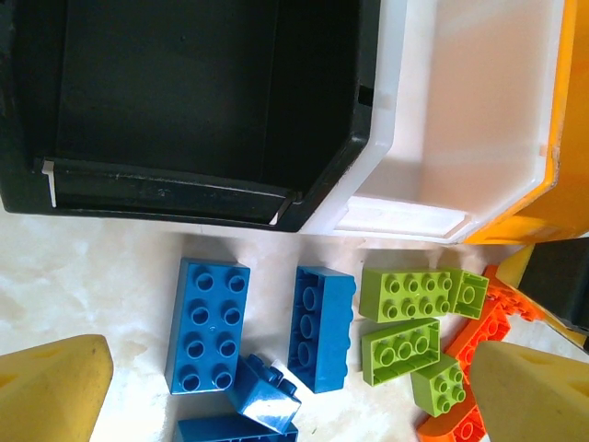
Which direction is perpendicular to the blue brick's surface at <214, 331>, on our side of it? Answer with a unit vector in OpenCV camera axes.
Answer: (0.48, 0.03, -0.88)
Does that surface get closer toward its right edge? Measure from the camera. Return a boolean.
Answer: false
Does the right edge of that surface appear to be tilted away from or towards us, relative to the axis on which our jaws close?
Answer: away
